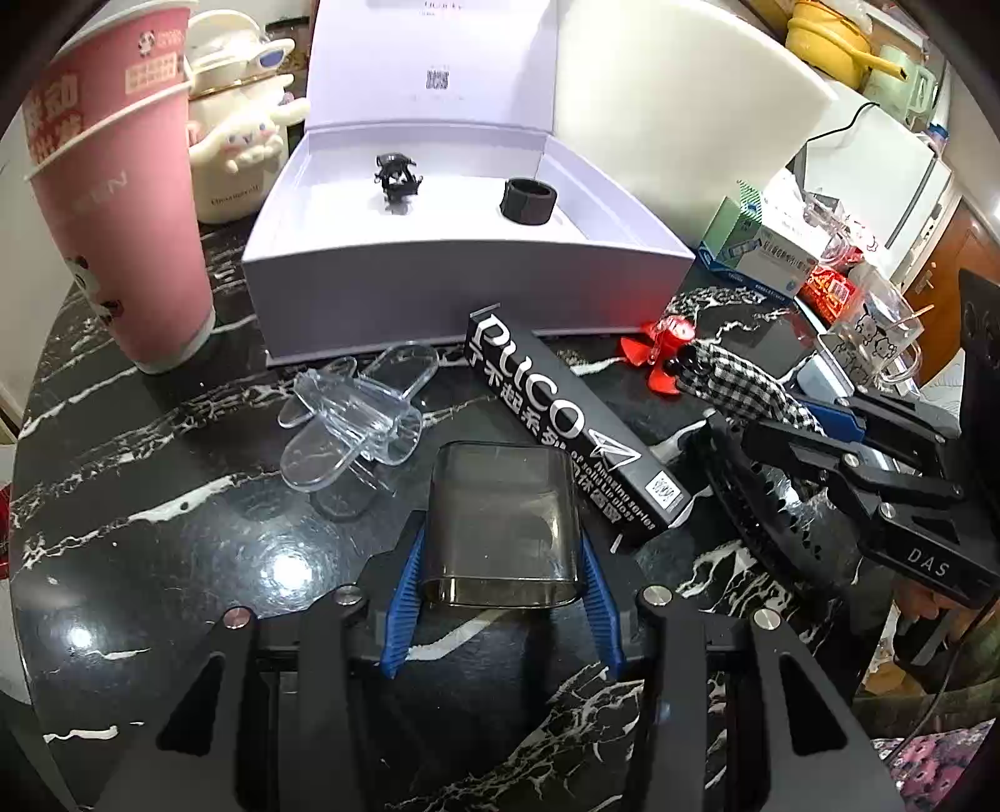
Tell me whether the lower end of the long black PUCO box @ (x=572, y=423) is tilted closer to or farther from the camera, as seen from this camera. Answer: closer to the camera
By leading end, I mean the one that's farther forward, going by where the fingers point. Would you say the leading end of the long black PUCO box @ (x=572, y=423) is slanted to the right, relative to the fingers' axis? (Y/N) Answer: N
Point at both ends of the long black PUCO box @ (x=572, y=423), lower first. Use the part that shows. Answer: (x=671, y=533) and (x=468, y=315)
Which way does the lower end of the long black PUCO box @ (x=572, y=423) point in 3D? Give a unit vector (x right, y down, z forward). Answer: (0.62, 0.70, -0.36)
